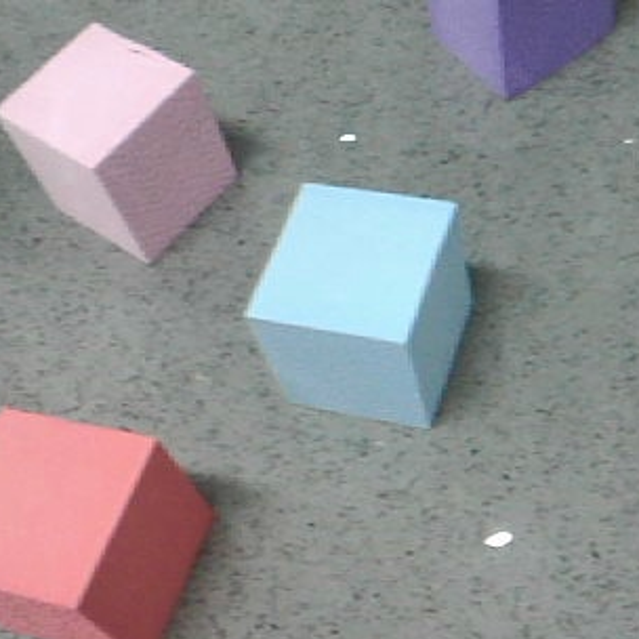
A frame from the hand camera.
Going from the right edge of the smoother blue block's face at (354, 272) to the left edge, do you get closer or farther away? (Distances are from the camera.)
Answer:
farther away
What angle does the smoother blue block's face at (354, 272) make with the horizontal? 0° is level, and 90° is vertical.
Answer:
1 deg
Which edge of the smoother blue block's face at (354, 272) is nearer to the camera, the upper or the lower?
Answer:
lower
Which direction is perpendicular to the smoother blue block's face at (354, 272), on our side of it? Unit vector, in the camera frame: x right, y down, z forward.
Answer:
x=-0.22, y=-0.57, z=-0.79
